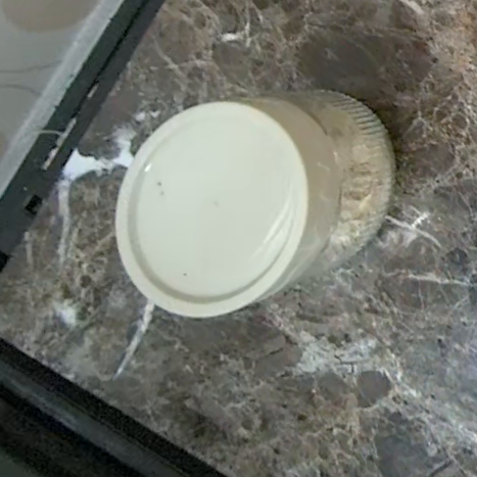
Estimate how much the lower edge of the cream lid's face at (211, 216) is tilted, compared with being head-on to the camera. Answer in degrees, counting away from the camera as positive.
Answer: 12
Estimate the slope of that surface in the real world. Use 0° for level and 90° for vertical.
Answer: 3°
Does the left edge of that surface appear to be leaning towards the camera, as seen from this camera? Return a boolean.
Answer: False
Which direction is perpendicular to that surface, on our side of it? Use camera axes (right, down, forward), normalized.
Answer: [-0.60, 0.19, -0.77]
